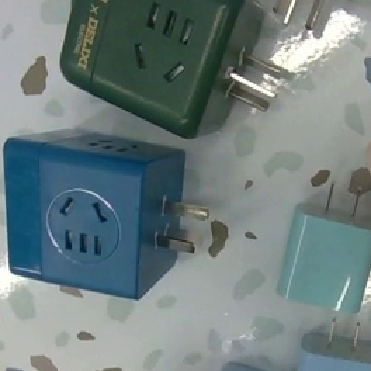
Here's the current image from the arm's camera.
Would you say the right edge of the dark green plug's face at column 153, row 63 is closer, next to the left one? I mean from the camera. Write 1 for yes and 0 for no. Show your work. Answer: Normal (right, down, forward): (-0.26, 0.19, -0.95)
Result: 1
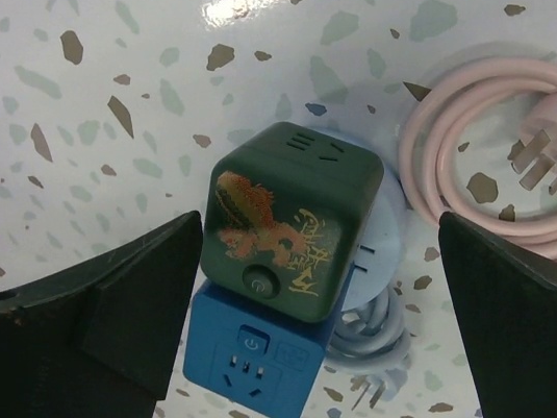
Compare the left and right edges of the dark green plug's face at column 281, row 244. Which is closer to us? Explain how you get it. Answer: Normal (right, down, forward): (-0.37, 0.44, -0.82)
Result: The right edge
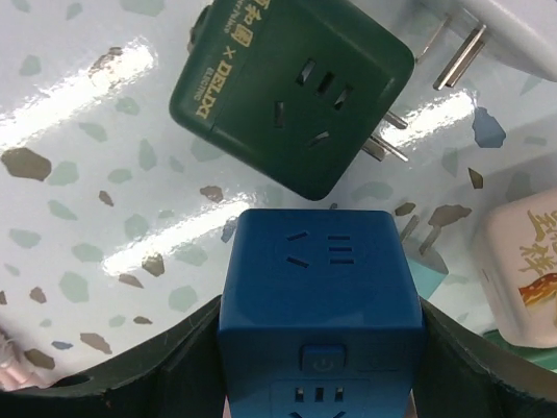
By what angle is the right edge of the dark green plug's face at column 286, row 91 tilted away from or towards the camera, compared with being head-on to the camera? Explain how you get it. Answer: Normal (right, down, forward): (-0.05, 0.45, -0.89)
Result: 2° towards the camera
